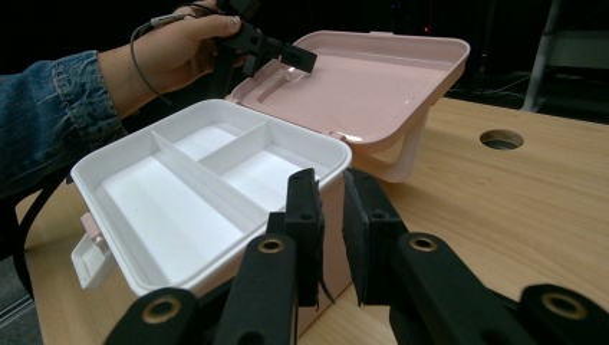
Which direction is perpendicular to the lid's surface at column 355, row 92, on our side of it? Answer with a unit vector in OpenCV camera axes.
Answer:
(-0.24, -0.70, -0.67)
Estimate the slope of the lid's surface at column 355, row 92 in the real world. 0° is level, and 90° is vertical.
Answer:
8 degrees
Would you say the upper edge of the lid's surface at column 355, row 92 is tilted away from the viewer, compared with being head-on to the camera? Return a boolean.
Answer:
true
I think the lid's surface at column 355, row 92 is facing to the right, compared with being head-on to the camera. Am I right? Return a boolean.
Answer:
false
